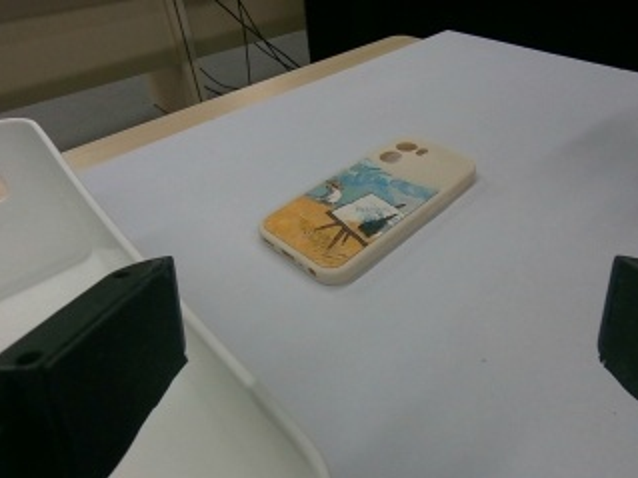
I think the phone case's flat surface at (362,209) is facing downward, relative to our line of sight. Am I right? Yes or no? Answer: no
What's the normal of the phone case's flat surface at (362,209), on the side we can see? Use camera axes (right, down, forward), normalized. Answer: (-0.05, -0.75, -0.66)
